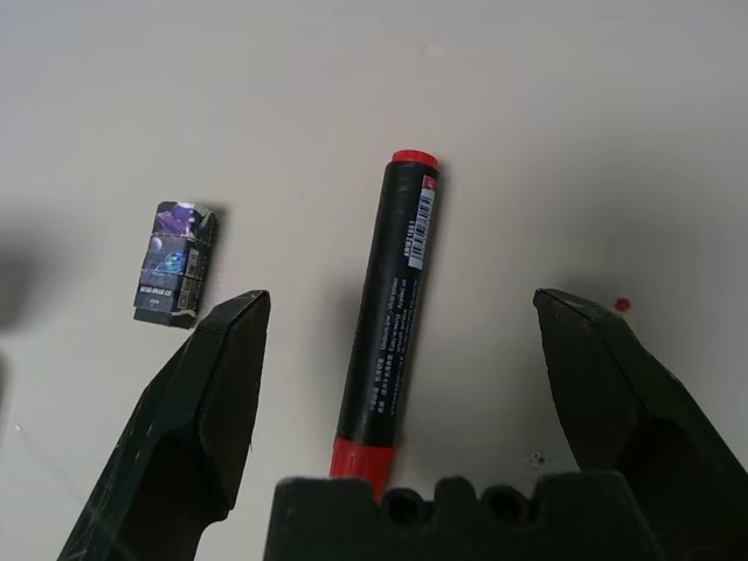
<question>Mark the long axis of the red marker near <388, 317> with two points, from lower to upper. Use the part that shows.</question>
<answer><357, 492> and <417, 150></answer>
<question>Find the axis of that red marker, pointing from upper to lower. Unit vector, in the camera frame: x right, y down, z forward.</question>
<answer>[-0.18, 0.98, -0.11]</answer>
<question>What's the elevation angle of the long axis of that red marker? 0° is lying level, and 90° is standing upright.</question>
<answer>2°.</answer>
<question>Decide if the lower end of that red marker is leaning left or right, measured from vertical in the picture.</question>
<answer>Left.</answer>
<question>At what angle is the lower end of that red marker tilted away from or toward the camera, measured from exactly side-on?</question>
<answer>Toward the camera by 3°.</answer>
